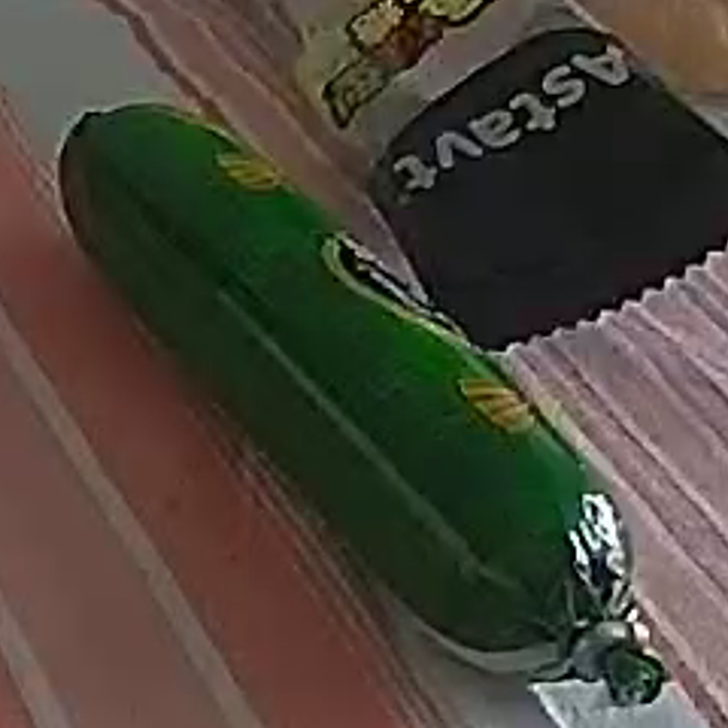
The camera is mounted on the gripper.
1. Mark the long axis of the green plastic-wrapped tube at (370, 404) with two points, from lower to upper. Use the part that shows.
(642, 708) and (80, 119)
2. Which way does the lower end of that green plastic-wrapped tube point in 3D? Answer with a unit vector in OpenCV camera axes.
(0.53, 0.55, -0.65)
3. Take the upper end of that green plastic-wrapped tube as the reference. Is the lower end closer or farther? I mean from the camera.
Closer.
